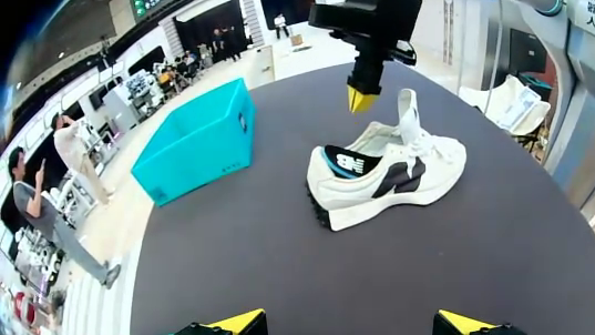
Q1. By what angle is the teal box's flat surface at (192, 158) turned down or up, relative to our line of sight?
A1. Down by 35 deg.

